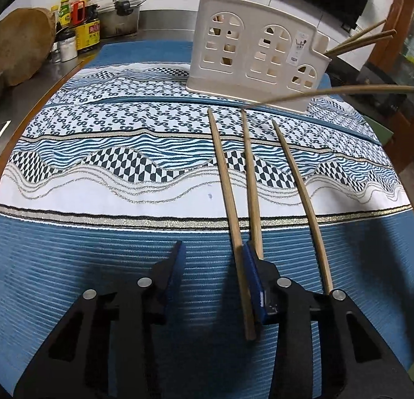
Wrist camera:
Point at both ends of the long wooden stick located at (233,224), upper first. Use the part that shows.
(210,108) and (251,340)
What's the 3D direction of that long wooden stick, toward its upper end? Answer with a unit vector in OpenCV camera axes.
(-0.11, -0.87, 0.48)
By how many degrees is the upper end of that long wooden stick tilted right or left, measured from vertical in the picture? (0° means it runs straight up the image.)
10° left.
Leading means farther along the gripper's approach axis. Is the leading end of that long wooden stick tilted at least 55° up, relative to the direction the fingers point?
Nope.
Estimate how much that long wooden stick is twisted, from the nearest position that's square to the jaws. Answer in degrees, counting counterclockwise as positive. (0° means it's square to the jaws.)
10
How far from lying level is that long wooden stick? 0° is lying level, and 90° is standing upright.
0°.
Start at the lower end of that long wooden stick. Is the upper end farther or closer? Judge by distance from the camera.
Farther.
